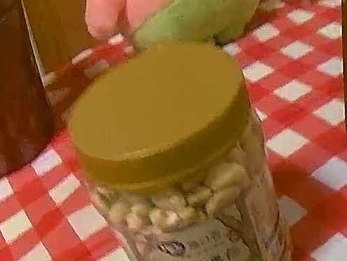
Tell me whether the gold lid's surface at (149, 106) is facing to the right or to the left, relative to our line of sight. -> to the left
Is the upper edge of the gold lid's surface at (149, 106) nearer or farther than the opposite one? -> farther
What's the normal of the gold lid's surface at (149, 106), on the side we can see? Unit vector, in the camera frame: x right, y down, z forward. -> [-0.28, -0.75, -0.59]
